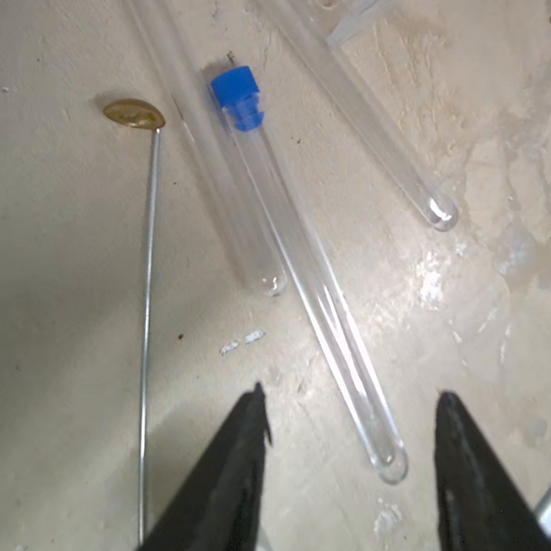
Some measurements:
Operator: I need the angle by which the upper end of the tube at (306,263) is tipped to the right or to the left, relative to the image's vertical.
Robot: left by 24 deg
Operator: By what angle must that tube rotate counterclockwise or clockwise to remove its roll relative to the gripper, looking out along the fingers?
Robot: turn it CW by 26 deg
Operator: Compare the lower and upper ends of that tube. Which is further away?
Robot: lower
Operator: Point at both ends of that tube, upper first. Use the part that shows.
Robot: (223,72) and (401,480)
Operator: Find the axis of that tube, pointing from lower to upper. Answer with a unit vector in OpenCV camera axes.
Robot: (-0.43, -0.88, -0.21)
